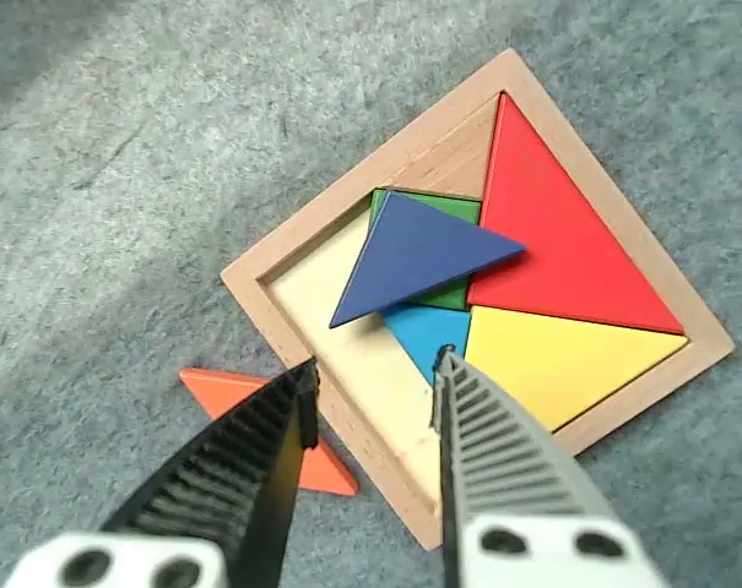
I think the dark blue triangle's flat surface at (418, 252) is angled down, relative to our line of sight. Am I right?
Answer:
No.
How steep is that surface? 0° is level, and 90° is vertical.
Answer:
9 degrees.
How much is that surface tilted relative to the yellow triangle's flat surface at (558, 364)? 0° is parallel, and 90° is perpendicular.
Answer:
9 degrees.
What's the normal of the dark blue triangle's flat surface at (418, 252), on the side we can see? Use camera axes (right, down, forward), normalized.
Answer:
(-0.10, -0.08, -0.99)
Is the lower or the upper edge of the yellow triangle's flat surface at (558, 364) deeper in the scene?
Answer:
The lower edge.
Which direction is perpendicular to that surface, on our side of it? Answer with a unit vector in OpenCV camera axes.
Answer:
(-0.06, 0.08, -0.99)
